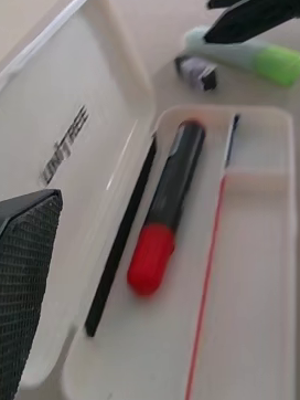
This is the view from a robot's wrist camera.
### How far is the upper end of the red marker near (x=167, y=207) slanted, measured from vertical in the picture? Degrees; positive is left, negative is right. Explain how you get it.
Ends: upper (x=195, y=120); lower (x=138, y=295)
Result: -18

